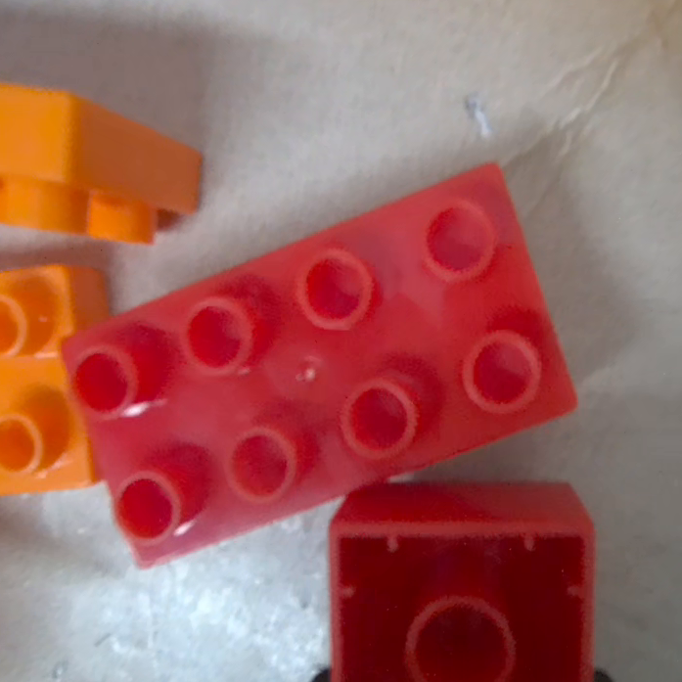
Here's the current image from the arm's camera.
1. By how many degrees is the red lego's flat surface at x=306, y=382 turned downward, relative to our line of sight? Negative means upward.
6
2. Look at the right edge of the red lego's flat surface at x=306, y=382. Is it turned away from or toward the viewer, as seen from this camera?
toward the viewer
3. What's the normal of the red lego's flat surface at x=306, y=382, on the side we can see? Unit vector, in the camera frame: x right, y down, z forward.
x=-0.28, y=0.04, z=-0.96
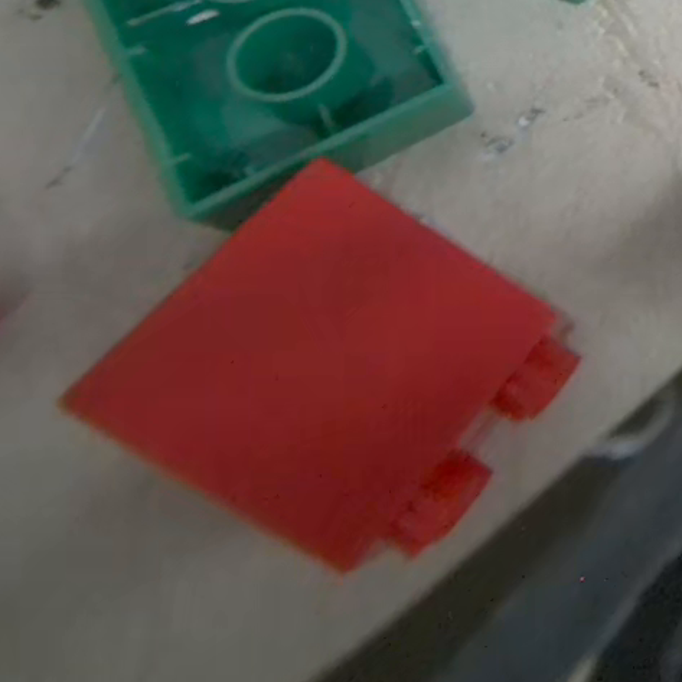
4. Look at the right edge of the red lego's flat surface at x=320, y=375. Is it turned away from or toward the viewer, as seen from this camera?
toward the viewer
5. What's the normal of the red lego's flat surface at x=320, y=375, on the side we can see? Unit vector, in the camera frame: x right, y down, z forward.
x=-0.22, y=-0.06, z=-0.97
